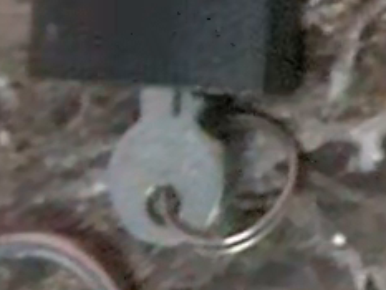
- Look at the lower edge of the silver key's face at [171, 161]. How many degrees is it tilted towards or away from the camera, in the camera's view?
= away by 4 degrees
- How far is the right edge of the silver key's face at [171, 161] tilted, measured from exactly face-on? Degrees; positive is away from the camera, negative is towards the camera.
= -39
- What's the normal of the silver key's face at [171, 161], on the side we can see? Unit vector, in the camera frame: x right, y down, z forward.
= (-0.62, 0.04, -0.78)
